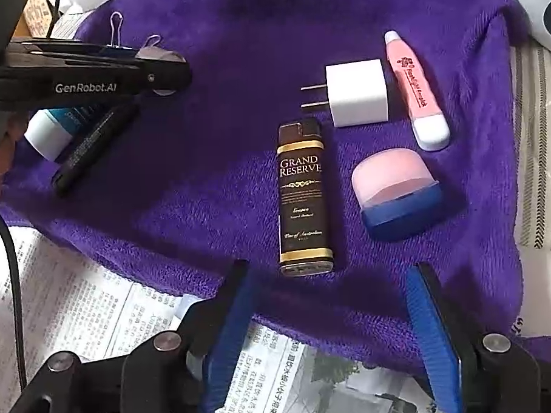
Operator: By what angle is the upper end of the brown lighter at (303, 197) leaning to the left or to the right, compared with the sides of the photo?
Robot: 3 degrees left
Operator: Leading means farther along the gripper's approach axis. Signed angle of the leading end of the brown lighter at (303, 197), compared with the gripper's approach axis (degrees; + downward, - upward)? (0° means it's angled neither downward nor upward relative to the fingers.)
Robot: -44
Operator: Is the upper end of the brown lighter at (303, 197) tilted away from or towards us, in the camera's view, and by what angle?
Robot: 30 degrees away
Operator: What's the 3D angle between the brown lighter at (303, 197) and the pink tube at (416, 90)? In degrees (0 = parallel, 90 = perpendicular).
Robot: 4 degrees
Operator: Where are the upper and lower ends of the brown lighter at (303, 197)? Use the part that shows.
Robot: (299, 119) and (308, 276)
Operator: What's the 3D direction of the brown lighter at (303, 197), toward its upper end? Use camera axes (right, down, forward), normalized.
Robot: (-0.01, -0.89, 0.46)
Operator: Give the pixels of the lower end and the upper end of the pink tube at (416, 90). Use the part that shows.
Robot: (439, 150) and (390, 31)
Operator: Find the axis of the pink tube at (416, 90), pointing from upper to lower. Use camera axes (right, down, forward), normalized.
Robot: (0.06, 0.87, -0.49)
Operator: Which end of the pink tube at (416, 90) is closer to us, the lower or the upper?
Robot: Lower
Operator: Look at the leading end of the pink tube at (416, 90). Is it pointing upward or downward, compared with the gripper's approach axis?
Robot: Up
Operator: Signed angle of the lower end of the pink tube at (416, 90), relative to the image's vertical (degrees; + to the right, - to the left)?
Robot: 23
